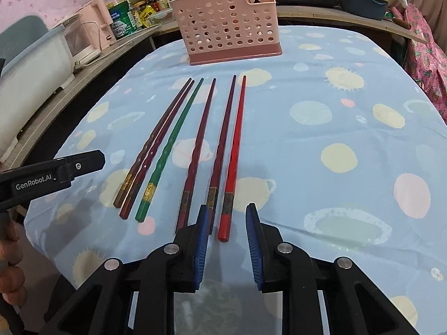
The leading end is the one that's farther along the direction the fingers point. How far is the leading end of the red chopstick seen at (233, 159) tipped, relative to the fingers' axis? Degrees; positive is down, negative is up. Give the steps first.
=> Ends: upper (244, 76); lower (222, 242)
Axis, lower to upper (right, down, forward): (0.13, -0.80, 0.58)
Fingers: (0.02, -0.28, 0.96)
Result: -37
